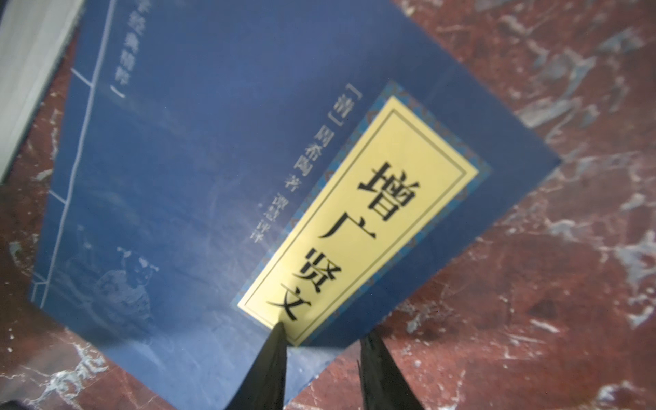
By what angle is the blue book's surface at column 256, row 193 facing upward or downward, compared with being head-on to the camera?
19 degrees down.
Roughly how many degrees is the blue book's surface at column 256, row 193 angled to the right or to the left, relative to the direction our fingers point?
10 degrees left.
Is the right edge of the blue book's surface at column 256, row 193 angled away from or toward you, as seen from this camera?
Toward.
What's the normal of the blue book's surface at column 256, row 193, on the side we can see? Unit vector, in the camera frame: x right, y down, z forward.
x=-0.15, y=0.34, z=-0.93
